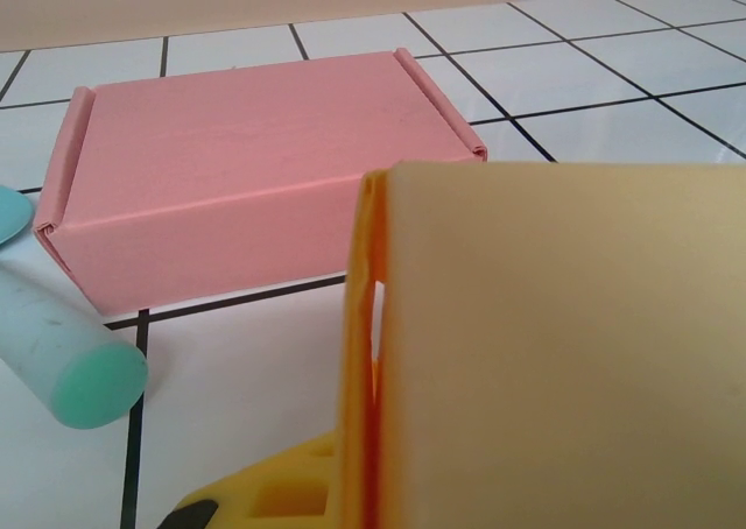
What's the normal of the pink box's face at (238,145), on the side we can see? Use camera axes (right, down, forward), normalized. (0.00, -0.69, -0.72)
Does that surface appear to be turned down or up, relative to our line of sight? Up
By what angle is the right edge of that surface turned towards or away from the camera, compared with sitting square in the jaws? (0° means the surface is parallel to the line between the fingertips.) 0°
